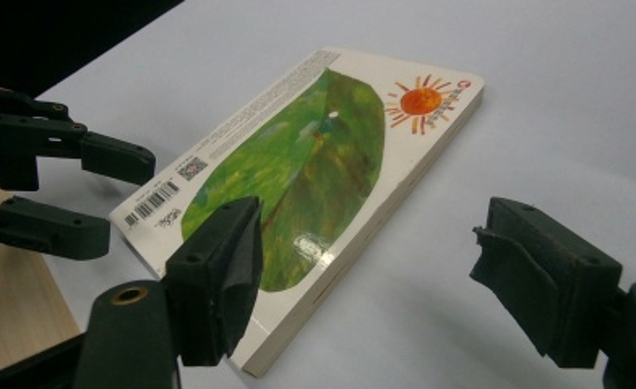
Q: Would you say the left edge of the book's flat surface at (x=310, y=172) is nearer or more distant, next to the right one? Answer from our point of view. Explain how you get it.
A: Normal (right, down, forward): x=-0.28, y=-0.60, z=-0.75
Result: more distant
